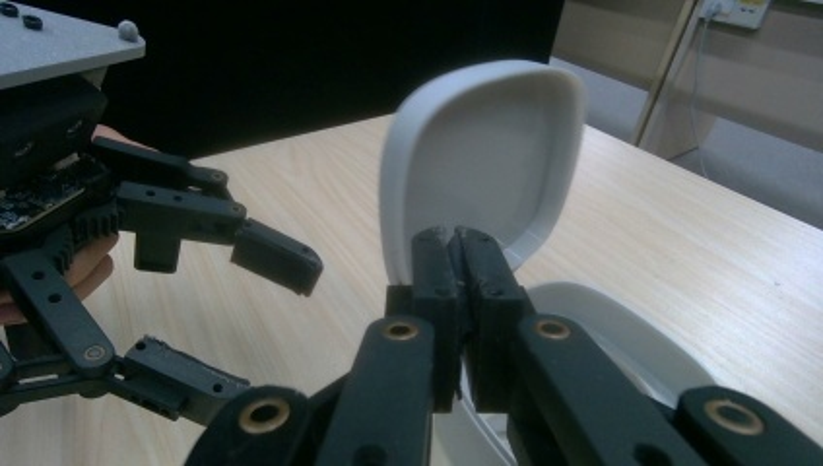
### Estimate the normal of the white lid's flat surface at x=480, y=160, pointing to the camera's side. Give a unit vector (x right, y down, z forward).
(0.59, 0.52, -0.61)

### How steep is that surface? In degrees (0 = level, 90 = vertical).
90 degrees

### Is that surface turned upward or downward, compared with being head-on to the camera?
Down

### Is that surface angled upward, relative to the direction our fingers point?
No

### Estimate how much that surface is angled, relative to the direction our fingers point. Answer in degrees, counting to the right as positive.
38

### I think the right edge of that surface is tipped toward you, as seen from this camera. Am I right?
No

